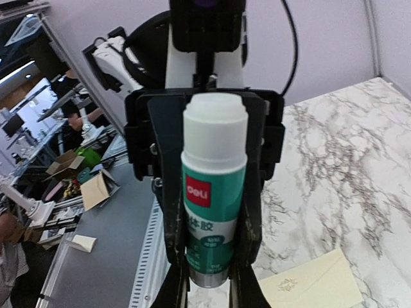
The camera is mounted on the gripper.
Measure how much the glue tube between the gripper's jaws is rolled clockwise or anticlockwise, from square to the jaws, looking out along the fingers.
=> 2 degrees clockwise
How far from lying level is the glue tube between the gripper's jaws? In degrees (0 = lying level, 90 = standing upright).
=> 60 degrees
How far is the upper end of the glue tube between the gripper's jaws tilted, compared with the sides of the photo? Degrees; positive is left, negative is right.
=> -3
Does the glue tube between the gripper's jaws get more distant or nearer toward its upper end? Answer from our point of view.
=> Nearer
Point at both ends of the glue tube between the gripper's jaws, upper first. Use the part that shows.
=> (217, 92) and (206, 287)
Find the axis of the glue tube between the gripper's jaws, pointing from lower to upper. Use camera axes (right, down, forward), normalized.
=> (0.03, -0.91, -0.41)
